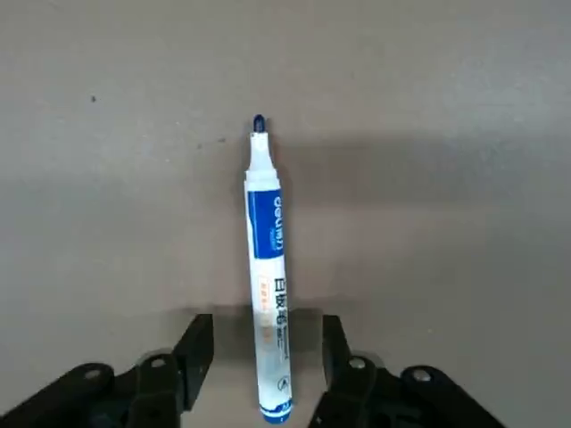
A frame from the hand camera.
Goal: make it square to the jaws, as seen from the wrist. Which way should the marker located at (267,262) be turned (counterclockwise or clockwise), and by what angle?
turn it 3° clockwise
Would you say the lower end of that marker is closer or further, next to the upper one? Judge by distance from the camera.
further
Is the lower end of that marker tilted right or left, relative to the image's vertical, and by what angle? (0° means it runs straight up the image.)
3° right
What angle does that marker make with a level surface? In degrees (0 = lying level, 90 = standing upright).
1°
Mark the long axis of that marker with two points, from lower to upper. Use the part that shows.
(276,423) and (258,115)
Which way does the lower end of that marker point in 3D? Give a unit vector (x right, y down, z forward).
(0.05, 0.99, 0.12)
